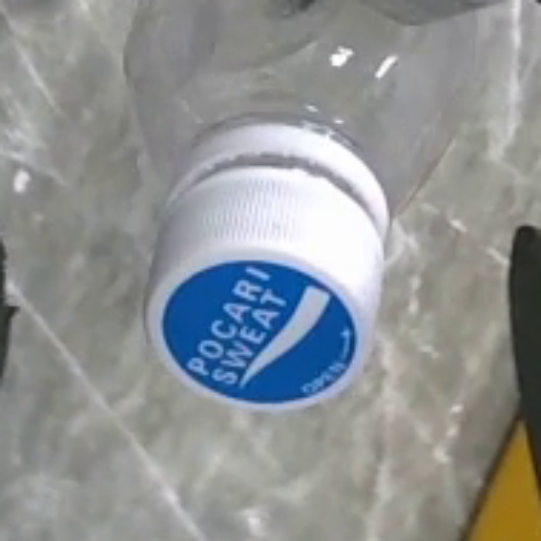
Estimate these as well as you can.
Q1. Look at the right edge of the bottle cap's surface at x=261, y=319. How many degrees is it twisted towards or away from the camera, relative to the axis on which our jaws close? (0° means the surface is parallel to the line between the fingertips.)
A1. towards by 3 deg

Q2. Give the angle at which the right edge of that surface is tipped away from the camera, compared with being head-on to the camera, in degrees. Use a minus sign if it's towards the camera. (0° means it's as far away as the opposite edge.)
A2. -6

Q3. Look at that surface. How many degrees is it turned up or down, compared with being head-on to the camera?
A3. down by 42 deg

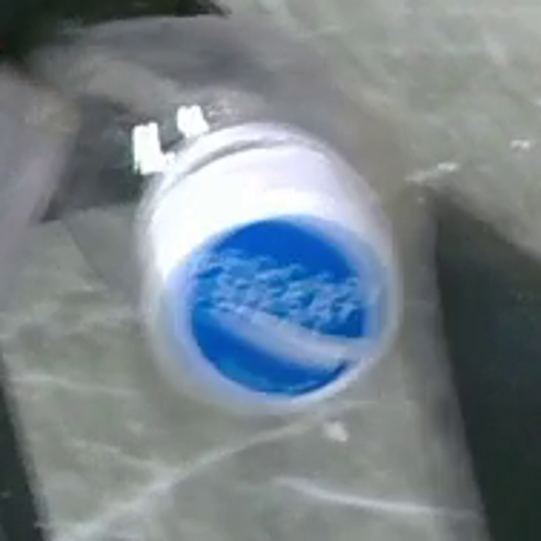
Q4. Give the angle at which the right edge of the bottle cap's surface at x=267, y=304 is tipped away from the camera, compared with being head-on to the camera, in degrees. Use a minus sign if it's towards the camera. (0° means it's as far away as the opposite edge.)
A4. 7

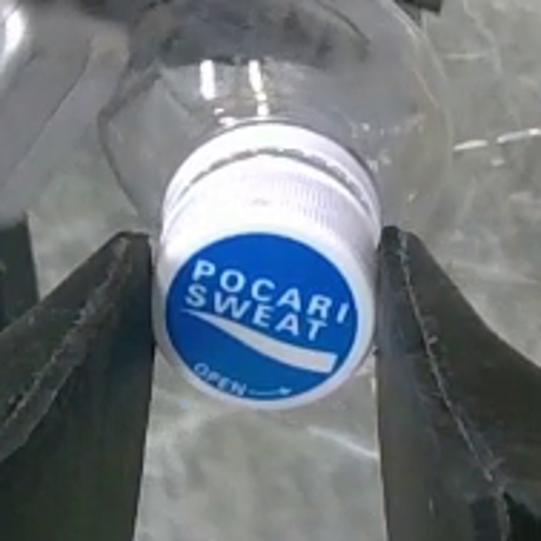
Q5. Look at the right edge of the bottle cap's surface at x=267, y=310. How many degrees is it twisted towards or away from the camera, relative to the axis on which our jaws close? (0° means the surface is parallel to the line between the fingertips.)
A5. towards by 1 deg

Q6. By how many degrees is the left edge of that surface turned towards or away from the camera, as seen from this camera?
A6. away by 4 deg

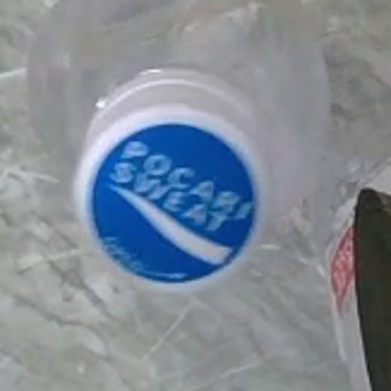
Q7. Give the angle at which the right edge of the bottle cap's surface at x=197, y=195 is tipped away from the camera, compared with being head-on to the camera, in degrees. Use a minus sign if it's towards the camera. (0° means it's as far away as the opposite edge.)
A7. -6

